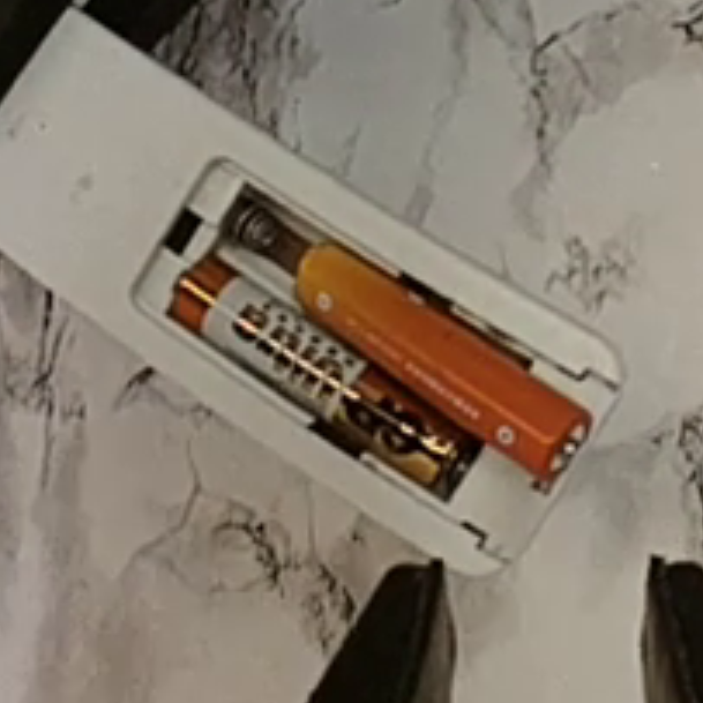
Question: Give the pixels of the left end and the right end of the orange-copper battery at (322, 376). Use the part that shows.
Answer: (185, 273) and (463, 474)

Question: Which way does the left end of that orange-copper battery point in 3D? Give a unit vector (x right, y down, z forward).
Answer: [-0.80, -0.57, 0.21]

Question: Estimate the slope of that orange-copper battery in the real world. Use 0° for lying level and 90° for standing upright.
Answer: 12°

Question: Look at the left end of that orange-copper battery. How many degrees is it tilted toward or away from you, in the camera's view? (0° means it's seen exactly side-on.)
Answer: Away by 13°

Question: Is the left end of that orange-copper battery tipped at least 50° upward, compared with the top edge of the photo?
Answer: No

